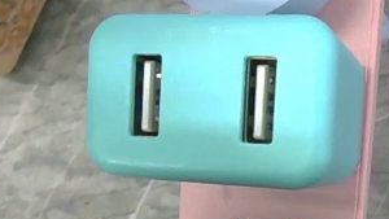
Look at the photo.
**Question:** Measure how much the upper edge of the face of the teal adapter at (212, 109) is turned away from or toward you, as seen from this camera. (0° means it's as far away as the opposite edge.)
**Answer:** 6 deg away from me.

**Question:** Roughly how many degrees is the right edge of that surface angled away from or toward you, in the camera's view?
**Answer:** 18 deg toward me.

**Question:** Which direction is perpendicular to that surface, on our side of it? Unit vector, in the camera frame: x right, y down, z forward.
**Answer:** [-0.34, -0.10, -0.94]

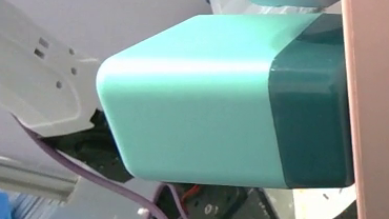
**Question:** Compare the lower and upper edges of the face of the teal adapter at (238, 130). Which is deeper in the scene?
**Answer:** The lower edge.

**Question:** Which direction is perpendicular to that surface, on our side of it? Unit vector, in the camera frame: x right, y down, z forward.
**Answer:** [-0.49, 0.37, -0.79]

